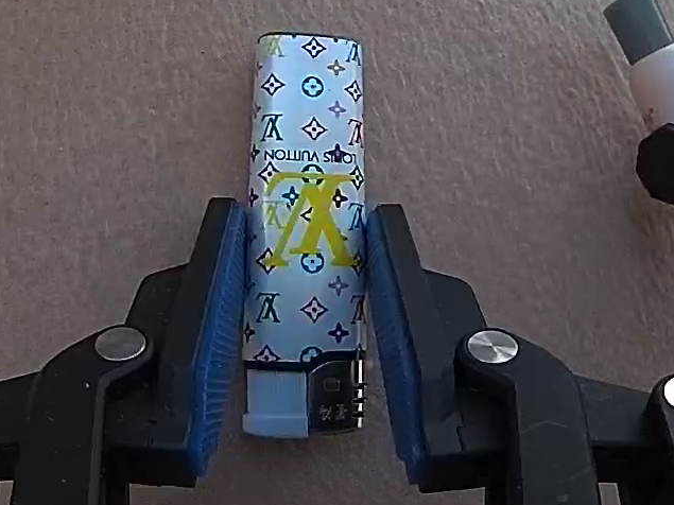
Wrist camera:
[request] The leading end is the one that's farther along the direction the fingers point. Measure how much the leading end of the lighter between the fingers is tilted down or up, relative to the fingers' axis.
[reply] up by 52°
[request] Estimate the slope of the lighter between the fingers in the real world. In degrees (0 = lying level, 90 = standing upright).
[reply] 1°
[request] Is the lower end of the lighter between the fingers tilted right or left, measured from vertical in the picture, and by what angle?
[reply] left by 1°
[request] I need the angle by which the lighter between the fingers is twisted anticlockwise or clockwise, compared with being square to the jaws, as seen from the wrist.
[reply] clockwise by 2°
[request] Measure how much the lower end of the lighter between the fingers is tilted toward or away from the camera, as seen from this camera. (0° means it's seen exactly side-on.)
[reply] toward the camera by 7°
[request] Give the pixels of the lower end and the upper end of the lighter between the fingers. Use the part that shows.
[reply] (x=300, y=438) and (x=310, y=34)
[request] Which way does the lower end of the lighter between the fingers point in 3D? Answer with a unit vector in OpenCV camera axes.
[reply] (-0.01, 1.00, -0.09)
